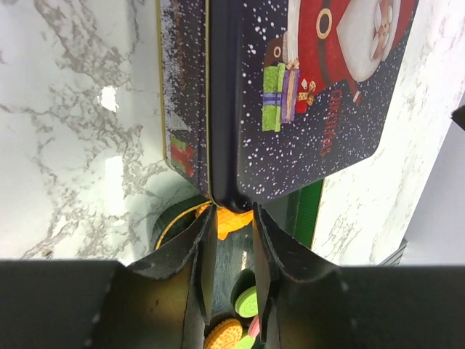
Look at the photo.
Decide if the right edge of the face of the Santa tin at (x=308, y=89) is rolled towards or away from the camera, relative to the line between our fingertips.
away from the camera

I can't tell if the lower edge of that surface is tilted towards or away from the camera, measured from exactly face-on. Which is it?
away from the camera

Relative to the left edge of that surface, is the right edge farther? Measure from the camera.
yes

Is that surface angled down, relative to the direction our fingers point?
no

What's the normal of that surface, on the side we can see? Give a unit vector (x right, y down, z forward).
[0.63, 0.36, -0.68]

